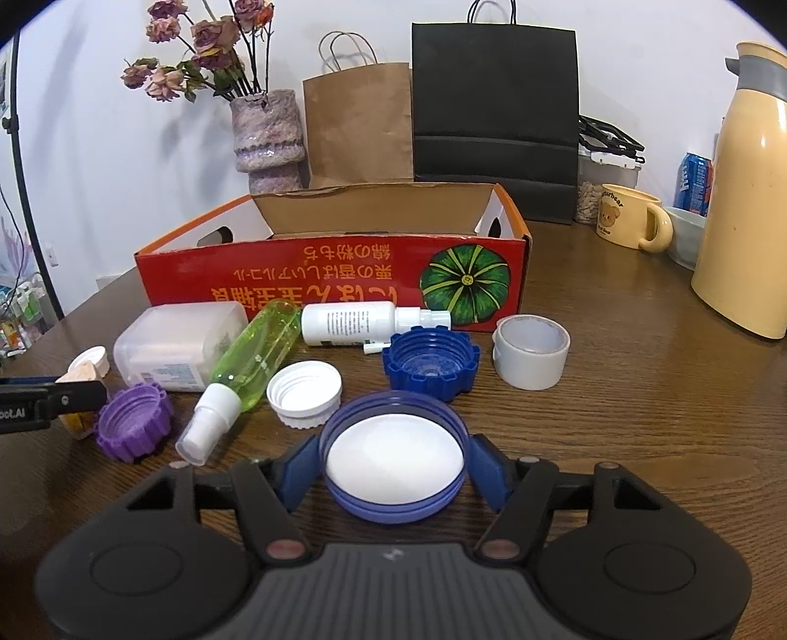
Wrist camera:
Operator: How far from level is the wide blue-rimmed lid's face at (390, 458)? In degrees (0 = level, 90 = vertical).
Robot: 6 deg.
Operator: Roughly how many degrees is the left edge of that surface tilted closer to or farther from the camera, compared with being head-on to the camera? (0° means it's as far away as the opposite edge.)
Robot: 0 deg.
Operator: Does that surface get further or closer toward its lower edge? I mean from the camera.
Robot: Closer.
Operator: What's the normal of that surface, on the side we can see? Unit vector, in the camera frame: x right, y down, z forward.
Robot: [0.00, -0.81, -0.58]
